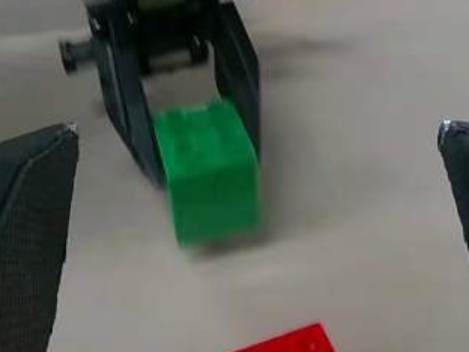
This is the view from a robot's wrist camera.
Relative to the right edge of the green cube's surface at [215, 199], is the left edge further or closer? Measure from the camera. closer
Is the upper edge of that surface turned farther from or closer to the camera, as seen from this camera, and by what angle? 43 degrees closer
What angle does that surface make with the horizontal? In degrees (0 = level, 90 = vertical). 83 degrees
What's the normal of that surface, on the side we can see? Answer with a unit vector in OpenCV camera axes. x=0.29, y=0.63, z=-0.72
